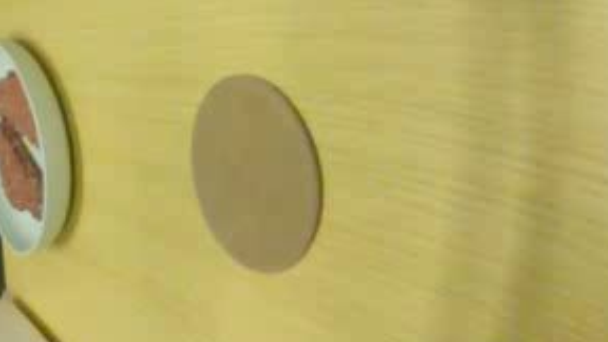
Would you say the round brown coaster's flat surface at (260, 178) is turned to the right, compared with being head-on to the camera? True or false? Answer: False.
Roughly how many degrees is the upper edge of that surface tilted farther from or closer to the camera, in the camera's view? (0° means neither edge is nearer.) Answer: Closer by 6 degrees.
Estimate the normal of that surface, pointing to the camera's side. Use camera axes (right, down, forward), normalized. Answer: (-0.77, 0.06, -0.63)
